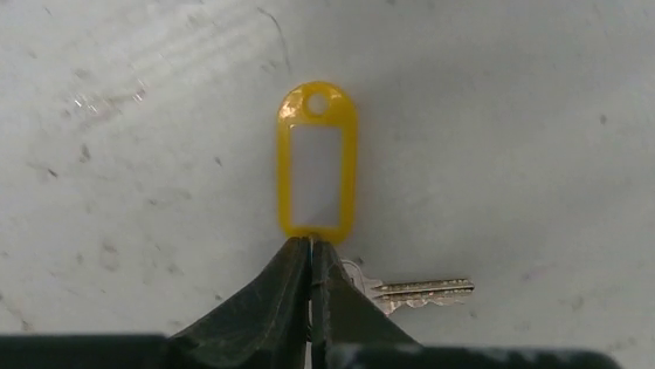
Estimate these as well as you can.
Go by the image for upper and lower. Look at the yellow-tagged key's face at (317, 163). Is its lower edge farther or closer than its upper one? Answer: Farther.
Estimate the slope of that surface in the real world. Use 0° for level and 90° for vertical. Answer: 0°.
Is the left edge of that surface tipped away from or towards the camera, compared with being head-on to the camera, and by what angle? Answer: 1° away.
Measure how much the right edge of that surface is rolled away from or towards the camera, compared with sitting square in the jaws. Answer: 1° away.
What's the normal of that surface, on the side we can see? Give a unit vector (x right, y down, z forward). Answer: (0.00, 0.29, -0.96)
